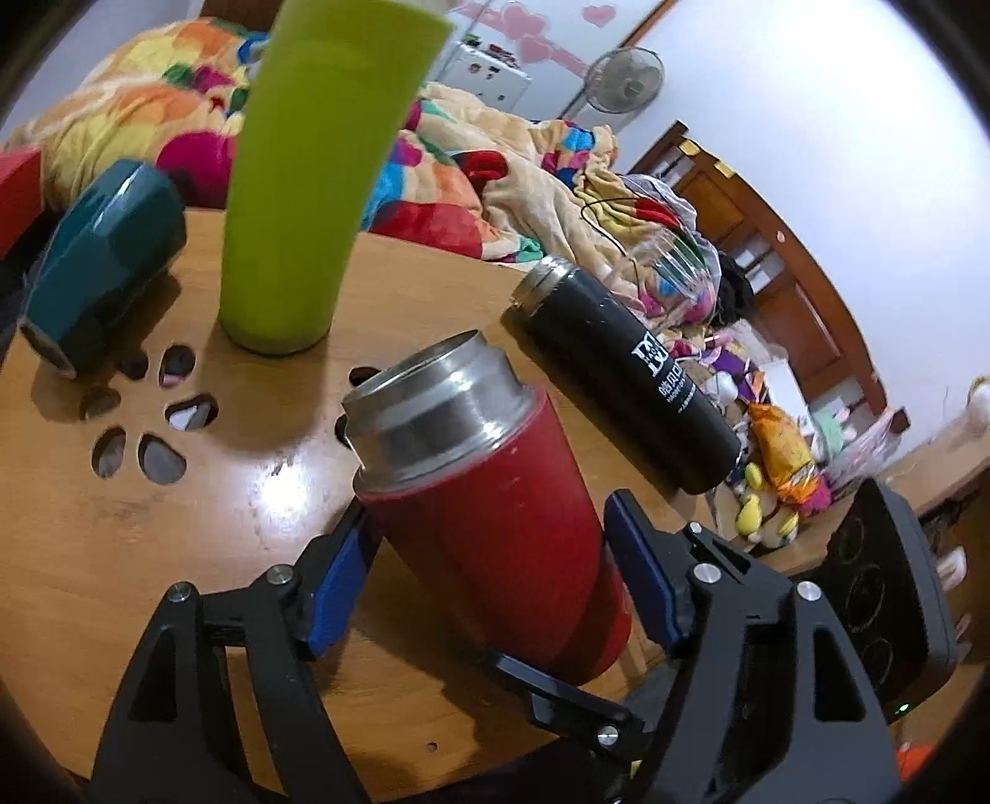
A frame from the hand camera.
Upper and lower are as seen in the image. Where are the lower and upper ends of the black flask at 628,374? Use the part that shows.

723,480 and 524,275

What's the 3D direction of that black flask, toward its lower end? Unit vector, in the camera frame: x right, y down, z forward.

x=0.73, y=0.69, z=0.01

